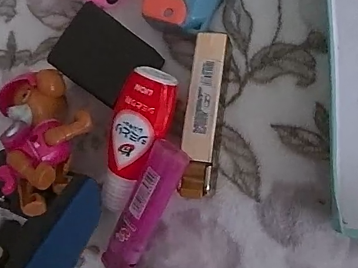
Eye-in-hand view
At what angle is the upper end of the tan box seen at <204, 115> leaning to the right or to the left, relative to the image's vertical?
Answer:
right by 6 degrees
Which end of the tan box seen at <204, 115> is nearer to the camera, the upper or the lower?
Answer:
lower
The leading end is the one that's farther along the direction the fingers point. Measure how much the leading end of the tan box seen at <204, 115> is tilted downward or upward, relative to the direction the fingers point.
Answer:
up by 60 degrees
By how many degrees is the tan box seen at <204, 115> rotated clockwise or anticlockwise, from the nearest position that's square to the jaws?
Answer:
clockwise by 6 degrees
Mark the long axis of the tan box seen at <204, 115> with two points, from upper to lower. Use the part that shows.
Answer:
<214, 32> and <195, 198>
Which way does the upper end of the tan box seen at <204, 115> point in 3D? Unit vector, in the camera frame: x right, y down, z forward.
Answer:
x=0.12, y=-0.99, z=0.08
